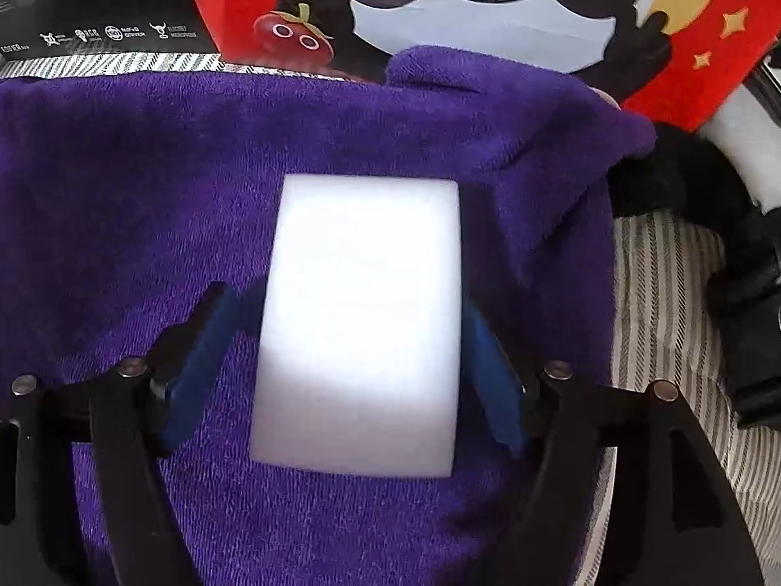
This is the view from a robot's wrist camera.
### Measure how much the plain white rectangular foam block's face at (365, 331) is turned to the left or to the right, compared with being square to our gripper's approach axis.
To the left by 7 deg

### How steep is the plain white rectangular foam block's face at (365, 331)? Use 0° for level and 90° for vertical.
1 deg

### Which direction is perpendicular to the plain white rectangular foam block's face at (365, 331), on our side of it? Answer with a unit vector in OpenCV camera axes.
x=0.02, y=-0.17, z=-0.98

